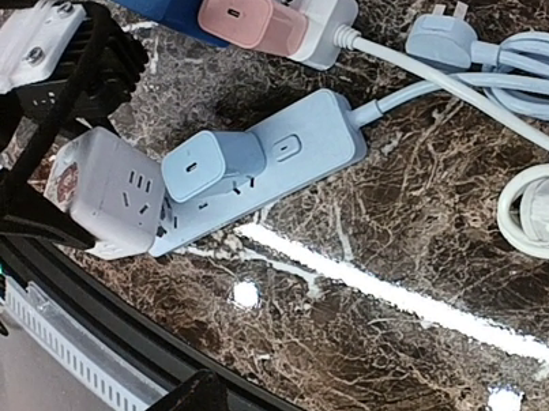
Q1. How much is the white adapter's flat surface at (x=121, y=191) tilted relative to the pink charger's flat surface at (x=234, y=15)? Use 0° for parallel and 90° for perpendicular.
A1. 83°.

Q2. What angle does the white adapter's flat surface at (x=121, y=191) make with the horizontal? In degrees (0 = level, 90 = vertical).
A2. 84°.

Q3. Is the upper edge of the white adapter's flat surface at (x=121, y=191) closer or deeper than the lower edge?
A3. Deeper.

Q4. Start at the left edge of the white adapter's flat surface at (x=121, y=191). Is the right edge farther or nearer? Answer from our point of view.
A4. Farther.

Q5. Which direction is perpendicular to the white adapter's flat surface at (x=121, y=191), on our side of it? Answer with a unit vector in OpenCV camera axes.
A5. x=0.78, y=-0.17, z=-0.59

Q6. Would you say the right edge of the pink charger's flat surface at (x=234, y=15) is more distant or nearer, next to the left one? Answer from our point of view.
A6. Nearer.

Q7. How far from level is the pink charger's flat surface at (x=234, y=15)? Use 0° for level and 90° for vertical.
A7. 6°.

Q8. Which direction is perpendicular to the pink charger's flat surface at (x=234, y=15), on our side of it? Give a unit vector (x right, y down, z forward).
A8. x=-0.45, y=0.20, z=-0.87

